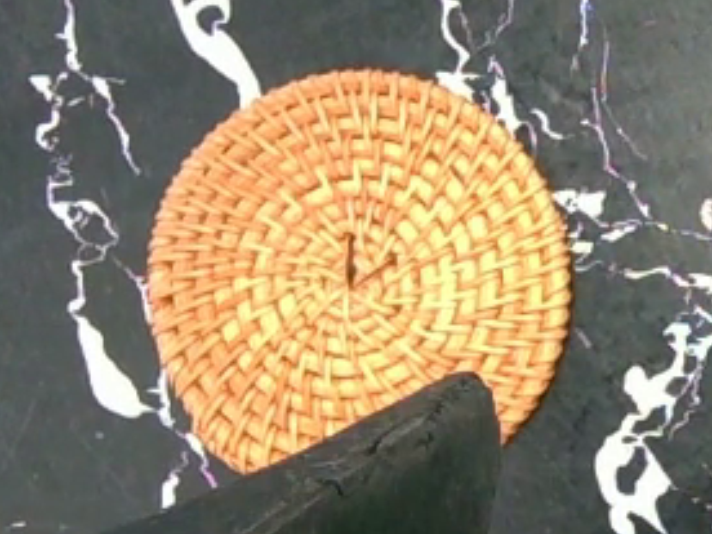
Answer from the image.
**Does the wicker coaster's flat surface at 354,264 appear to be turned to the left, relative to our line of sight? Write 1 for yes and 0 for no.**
1

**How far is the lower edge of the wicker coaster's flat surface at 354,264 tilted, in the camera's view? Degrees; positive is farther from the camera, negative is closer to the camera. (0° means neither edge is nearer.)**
-5

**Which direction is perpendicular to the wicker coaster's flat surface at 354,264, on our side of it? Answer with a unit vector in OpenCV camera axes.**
[-0.37, -0.07, -0.93]

